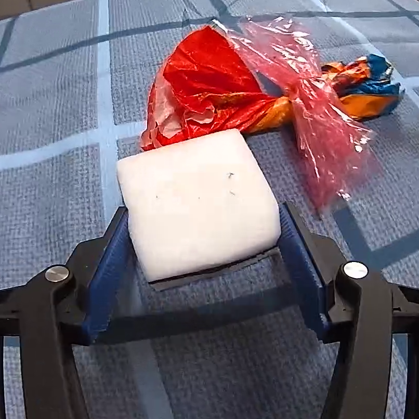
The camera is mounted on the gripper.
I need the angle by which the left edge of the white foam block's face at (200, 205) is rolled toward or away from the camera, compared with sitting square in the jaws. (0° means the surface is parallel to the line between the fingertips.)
0°.
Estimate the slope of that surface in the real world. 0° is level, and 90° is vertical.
5°.
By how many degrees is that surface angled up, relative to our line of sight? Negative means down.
25
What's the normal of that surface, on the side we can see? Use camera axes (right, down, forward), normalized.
[0.04, -0.41, -0.91]
